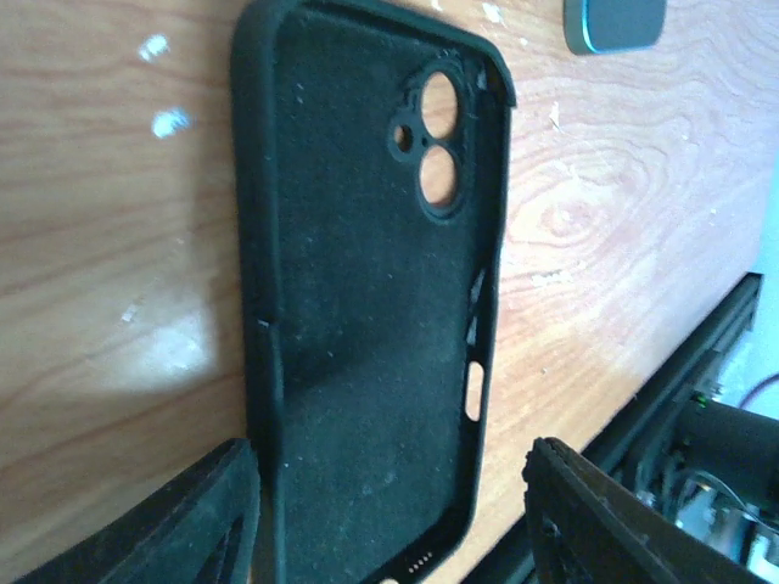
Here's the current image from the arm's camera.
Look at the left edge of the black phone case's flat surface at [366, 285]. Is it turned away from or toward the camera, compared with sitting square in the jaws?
toward

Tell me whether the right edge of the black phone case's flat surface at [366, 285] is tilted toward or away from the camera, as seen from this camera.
away

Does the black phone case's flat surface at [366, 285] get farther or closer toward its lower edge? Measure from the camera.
farther

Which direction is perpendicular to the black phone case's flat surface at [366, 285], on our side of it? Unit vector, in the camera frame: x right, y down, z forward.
[0.71, 0.18, -0.68]

